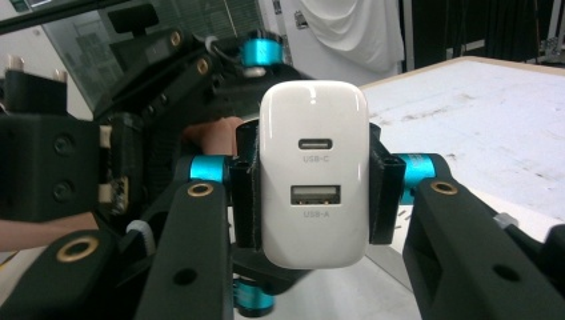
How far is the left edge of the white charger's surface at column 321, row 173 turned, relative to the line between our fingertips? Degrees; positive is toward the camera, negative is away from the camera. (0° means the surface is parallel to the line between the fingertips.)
-1
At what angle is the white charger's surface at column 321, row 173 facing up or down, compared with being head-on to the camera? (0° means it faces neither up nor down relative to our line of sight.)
5° down.
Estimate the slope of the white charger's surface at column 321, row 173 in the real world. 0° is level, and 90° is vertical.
66°.
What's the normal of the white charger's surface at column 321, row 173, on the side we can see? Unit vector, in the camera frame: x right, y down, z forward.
(-0.01, 0.05, -1.00)
